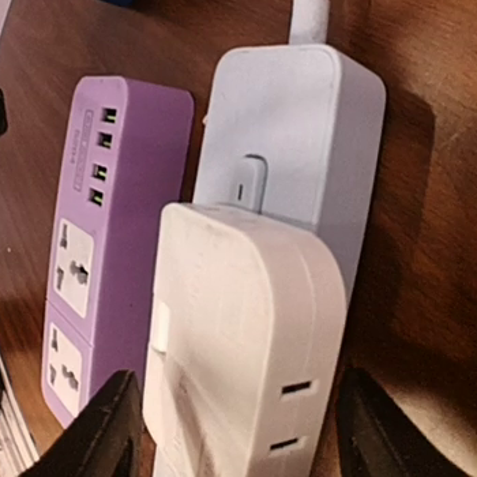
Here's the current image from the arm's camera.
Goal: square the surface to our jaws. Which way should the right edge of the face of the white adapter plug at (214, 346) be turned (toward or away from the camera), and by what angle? turn it away from the camera by 57°
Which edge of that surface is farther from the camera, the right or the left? the left edge
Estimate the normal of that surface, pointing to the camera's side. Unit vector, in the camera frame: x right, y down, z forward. x=-0.84, y=-0.02, z=-0.54
